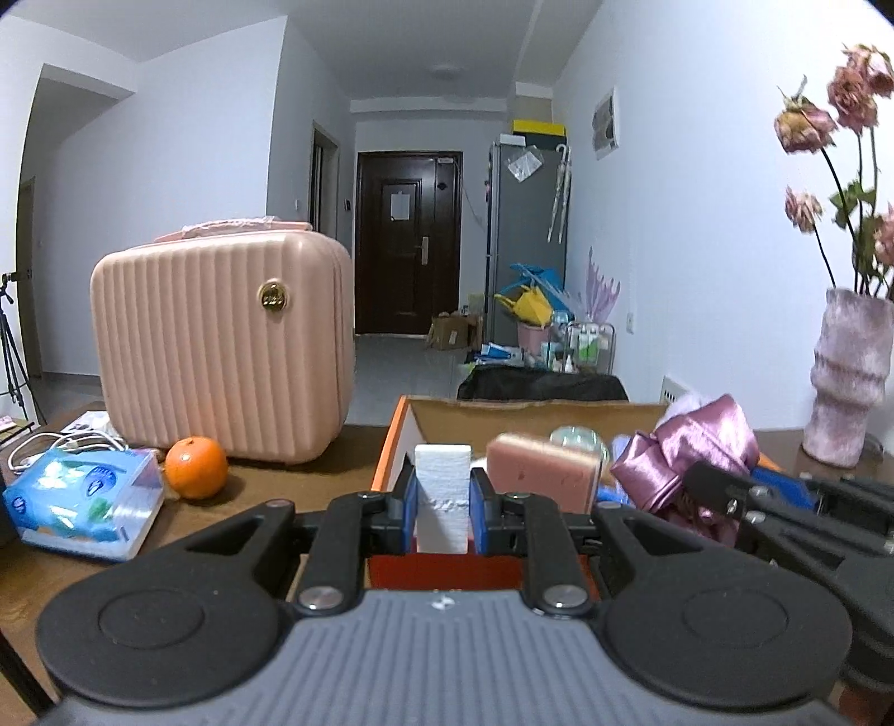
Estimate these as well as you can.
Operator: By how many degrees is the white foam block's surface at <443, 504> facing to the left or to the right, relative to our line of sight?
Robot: 3° left
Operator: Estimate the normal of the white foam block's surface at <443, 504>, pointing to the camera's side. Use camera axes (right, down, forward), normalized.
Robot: (-0.05, -0.20, -0.98)
